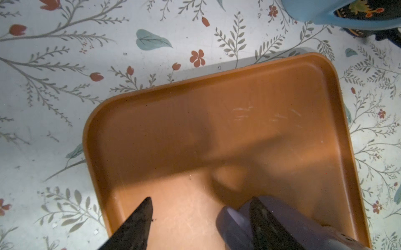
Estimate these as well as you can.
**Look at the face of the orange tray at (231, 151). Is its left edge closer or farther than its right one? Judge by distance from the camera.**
closer

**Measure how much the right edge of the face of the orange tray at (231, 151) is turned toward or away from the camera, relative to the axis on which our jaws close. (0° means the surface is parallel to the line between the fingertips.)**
13° away from the camera

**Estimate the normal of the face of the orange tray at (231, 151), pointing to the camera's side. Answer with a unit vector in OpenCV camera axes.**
[0.23, 0.00, -0.97]

